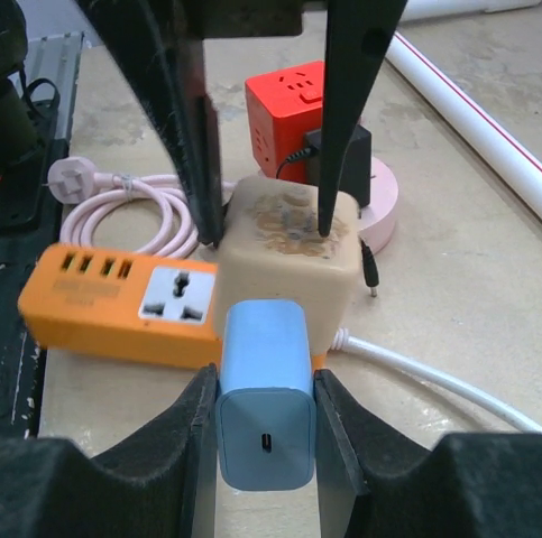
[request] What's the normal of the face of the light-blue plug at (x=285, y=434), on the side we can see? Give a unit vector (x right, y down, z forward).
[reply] (-0.01, 0.46, -0.89)
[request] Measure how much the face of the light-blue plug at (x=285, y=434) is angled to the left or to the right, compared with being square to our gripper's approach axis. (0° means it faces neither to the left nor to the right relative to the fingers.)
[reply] 0°
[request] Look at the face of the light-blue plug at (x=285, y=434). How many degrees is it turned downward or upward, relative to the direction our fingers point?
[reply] 18° upward
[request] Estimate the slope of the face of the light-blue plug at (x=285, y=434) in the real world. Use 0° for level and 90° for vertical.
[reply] 71°
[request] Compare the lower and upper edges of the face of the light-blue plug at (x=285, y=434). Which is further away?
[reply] The lower edge
